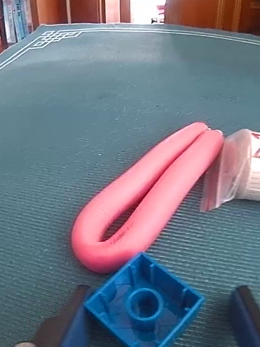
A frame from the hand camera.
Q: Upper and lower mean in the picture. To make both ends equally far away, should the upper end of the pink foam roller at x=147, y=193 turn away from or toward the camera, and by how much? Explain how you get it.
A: Ends: upper x=215, y=126; lower x=81, y=262
Axis, lower to upper (right, down, forward): x=0.65, y=-0.60, z=0.46
Result: turn it toward the camera by 30 deg
